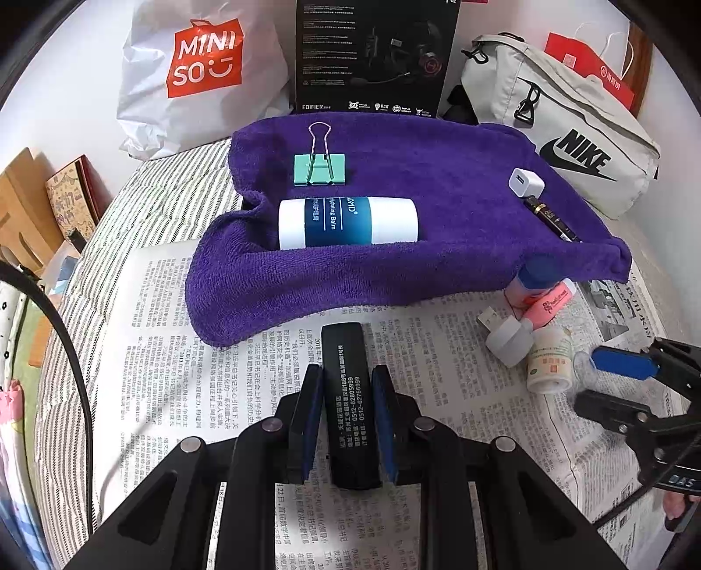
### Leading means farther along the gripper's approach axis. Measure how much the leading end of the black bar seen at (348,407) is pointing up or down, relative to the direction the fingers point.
up by 45 degrees

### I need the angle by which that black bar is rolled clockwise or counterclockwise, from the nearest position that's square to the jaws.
counterclockwise by 6 degrees

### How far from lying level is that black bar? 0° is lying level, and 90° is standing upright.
3 degrees

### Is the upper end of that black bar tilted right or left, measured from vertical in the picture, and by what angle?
left by 5 degrees

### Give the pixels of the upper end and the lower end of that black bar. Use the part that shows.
(342,323) and (356,491)

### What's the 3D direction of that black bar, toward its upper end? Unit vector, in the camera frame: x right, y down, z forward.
[-0.09, -0.83, 0.55]

